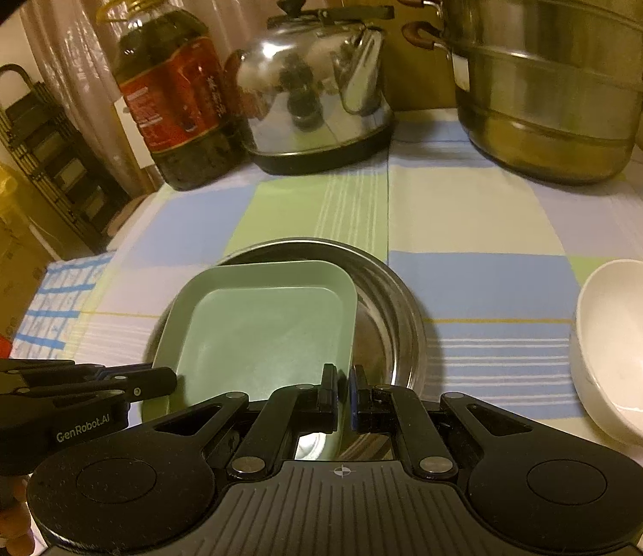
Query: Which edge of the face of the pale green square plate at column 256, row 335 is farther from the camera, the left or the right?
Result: Left
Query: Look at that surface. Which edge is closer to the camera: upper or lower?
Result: Lower
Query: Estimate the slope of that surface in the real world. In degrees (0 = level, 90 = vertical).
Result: 8°
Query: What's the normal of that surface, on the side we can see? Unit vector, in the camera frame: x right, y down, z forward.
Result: x=-0.28, y=-0.53, z=-0.80
